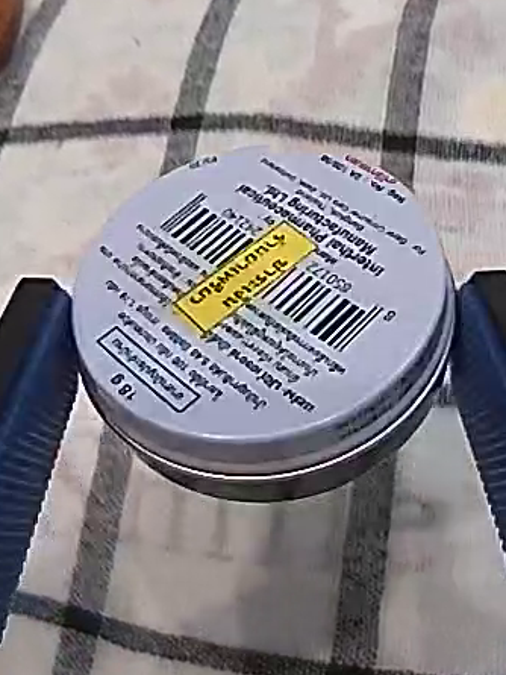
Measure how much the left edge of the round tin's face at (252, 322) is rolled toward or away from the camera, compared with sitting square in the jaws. away from the camera by 8°
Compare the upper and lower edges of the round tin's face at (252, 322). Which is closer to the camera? the lower edge
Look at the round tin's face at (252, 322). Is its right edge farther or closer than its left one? closer
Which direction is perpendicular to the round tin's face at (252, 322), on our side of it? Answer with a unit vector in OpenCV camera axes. (-0.14, -0.48, -0.87)
